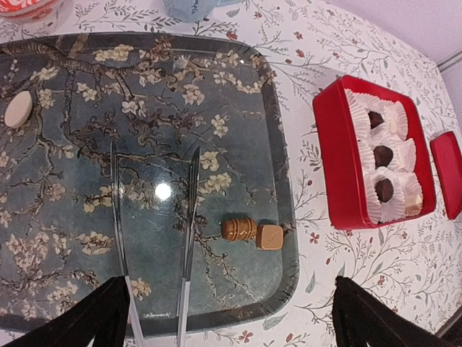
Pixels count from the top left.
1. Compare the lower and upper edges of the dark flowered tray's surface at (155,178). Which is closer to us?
Lower.
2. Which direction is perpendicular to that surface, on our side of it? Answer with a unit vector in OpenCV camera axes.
x=0.32, y=-0.21, z=-0.93
